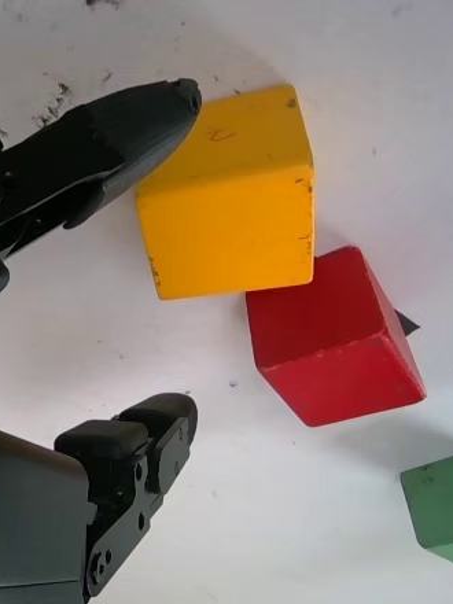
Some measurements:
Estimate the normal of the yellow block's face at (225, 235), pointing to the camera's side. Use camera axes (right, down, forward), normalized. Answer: [0.04, 0.67, -0.74]
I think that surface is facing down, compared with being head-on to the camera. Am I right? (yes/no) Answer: yes
